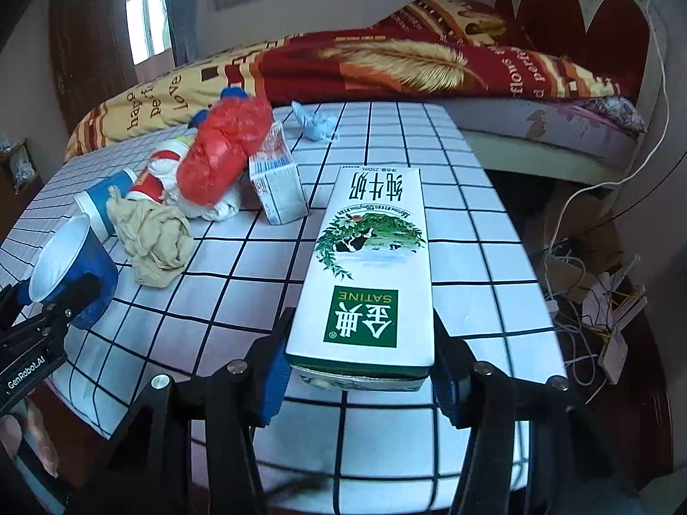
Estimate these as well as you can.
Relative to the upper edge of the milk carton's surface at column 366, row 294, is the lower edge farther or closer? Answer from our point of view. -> Closer
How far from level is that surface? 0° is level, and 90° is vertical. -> 1°
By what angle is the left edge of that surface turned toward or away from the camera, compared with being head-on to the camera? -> Away by 1°
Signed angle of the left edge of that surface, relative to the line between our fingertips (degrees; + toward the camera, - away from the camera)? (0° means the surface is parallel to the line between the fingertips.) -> -3
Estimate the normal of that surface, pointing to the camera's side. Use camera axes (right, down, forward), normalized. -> [-0.08, -0.68, -0.73]
